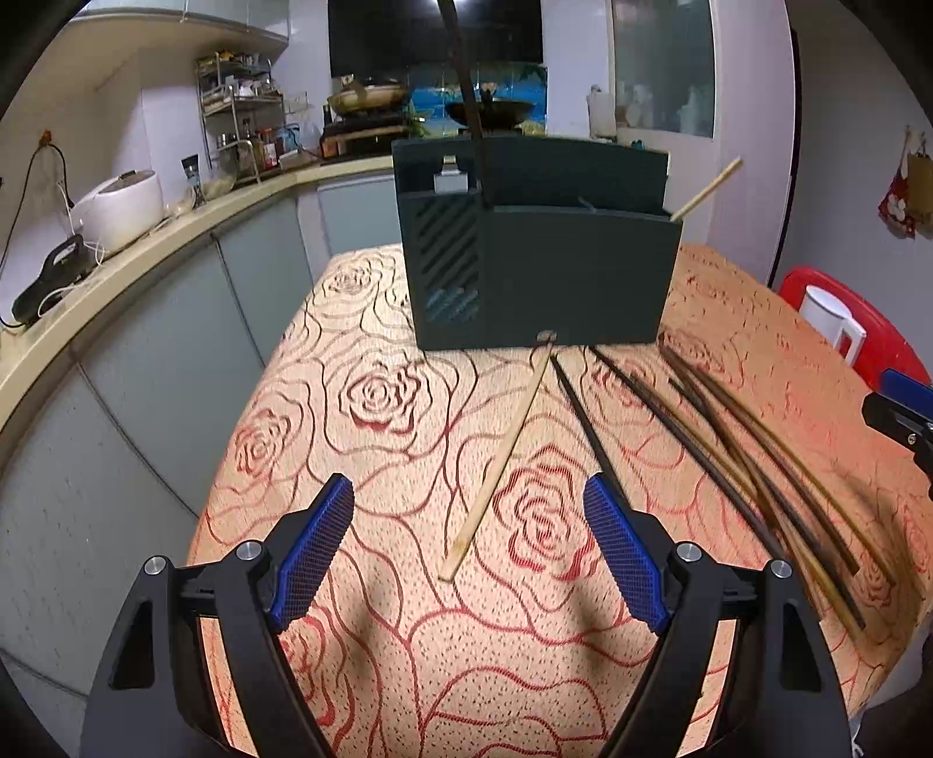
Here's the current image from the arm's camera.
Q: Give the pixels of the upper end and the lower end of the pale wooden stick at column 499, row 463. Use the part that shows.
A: column 551, row 343 and column 442, row 581
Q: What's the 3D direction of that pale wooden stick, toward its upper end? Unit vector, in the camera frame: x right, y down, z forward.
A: (0.39, -0.59, 0.71)
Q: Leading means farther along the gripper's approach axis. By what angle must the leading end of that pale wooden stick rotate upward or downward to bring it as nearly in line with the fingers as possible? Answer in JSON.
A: {"turn": "down", "degrees": 26}
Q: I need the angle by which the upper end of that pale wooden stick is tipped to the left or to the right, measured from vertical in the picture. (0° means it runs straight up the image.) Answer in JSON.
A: {"direction": "right", "degrees": 25}
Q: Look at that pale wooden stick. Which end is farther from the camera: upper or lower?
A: Upper
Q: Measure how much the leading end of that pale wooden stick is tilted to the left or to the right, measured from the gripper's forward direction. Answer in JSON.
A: {"direction": "right", "degrees": 26}
